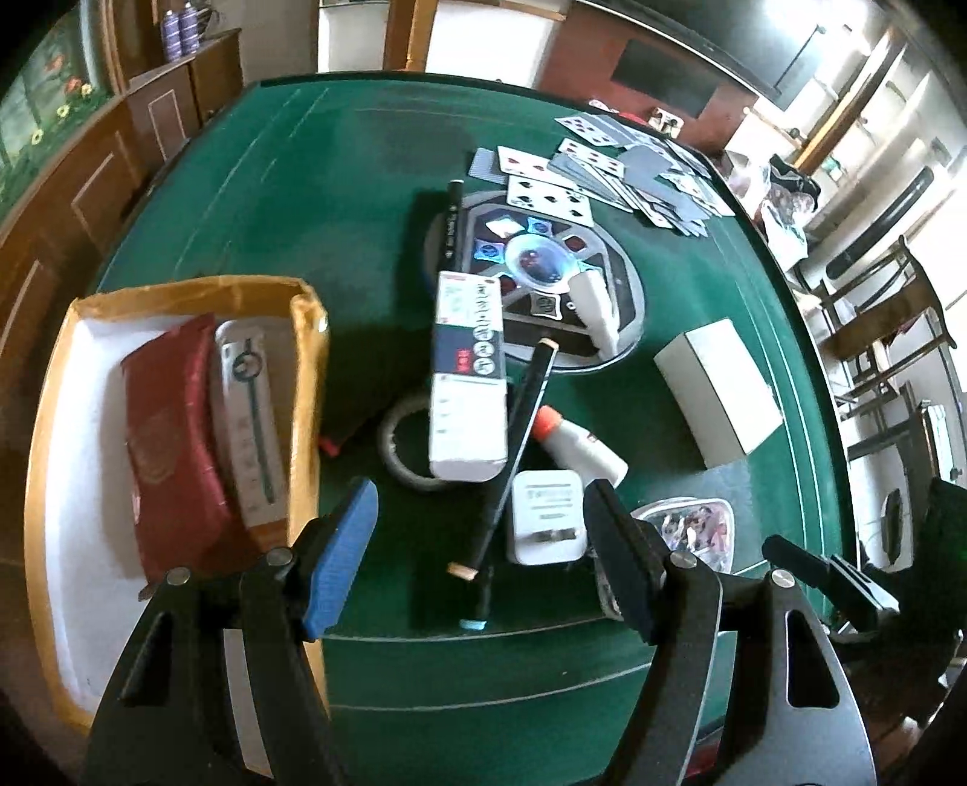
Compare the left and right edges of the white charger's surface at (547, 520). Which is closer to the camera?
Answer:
left
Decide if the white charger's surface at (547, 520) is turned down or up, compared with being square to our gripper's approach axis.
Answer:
up
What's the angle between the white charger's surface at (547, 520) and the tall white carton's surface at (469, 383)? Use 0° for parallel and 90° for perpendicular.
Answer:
4°
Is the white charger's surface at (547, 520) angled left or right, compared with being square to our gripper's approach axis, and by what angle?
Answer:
15° right
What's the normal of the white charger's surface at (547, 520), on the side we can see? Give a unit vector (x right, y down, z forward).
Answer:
x=0.22, y=-0.39, z=-0.89
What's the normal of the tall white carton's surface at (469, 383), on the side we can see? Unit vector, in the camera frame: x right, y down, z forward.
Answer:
x=0.26, y=-0.43, z=-0.87
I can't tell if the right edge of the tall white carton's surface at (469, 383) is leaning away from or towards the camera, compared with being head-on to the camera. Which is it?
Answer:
away
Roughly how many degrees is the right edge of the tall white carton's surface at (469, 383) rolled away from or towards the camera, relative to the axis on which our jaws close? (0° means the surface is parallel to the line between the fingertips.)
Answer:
14° away
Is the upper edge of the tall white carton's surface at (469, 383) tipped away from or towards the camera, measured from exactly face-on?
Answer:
away
